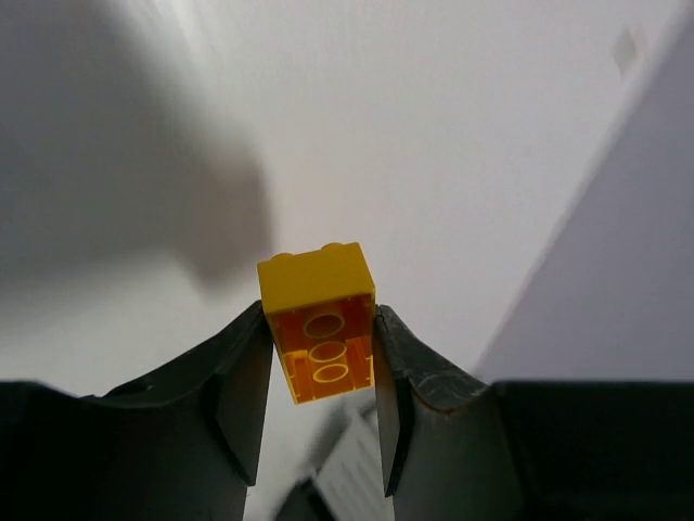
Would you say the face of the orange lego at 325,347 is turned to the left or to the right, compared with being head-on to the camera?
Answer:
right
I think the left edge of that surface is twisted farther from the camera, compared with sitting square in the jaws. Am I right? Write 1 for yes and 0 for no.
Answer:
0
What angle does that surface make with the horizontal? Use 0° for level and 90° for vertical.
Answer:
27 degrees
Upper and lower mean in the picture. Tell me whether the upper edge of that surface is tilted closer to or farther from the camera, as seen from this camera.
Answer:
closer
